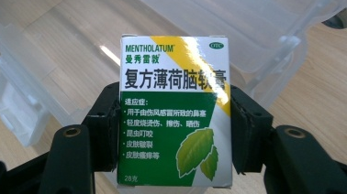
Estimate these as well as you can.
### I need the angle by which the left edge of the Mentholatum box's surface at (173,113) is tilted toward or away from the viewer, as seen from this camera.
toward by 4°

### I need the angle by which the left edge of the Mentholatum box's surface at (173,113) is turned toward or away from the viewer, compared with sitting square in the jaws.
away by 2°

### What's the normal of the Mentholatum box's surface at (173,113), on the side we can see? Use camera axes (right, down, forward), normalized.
x=0.07, y=-0.09, z=-0.99

